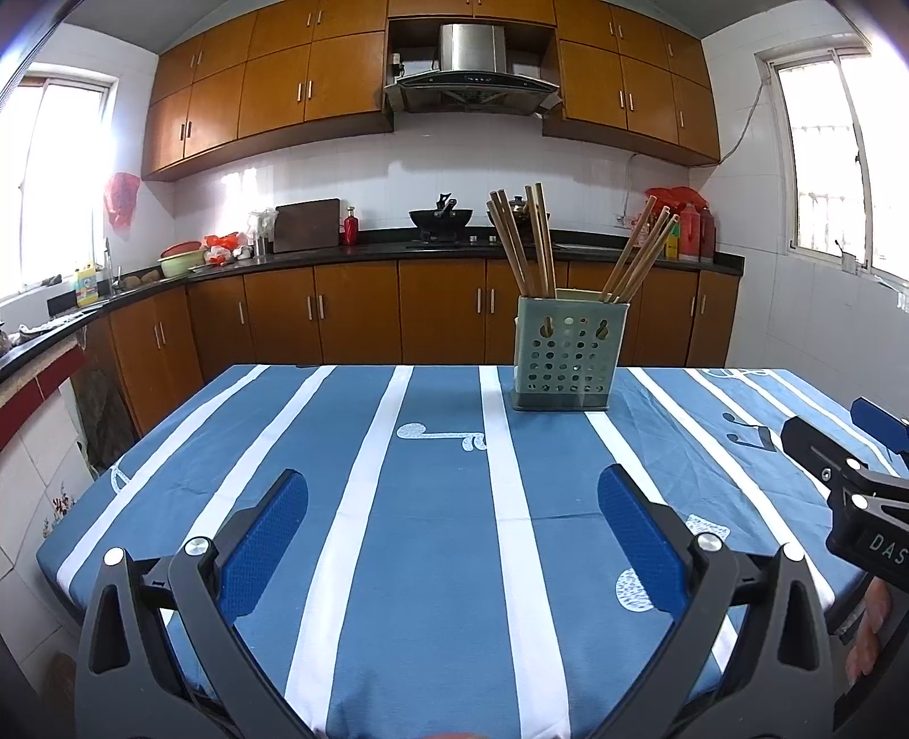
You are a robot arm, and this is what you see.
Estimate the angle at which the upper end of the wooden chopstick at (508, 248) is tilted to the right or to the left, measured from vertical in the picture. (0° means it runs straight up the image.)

20° left

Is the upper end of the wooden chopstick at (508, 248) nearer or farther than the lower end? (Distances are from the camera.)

Nearer

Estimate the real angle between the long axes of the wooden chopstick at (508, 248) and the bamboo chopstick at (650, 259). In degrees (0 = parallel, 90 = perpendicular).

40°

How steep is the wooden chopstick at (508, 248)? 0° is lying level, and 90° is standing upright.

63°

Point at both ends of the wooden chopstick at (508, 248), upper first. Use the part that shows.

(490, 199) and (525, 296)

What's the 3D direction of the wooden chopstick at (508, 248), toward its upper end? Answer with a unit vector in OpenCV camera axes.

[-0.38, -0.73, -0.57]

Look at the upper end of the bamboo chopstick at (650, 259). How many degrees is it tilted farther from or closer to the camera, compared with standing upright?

9° closer

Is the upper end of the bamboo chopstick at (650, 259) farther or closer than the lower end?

Closer

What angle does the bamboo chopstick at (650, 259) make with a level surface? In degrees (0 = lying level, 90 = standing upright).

64°

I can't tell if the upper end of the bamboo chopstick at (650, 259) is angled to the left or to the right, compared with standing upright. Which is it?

Right

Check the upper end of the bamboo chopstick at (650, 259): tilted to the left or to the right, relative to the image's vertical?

Right

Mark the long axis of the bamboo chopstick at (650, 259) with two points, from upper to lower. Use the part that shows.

(675, 214) and (622, 303)

